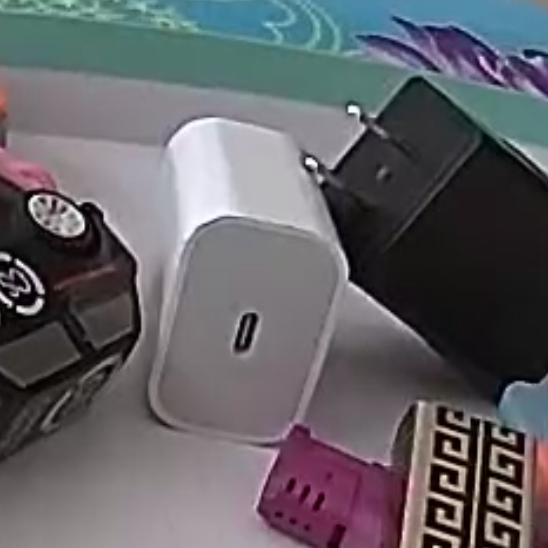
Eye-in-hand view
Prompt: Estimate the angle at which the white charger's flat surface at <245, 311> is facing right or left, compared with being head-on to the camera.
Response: 4 degrees right.

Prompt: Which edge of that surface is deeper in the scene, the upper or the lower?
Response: The lower edge.

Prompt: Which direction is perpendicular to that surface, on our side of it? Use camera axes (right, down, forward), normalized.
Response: [0.07, 0.45, -0.89]

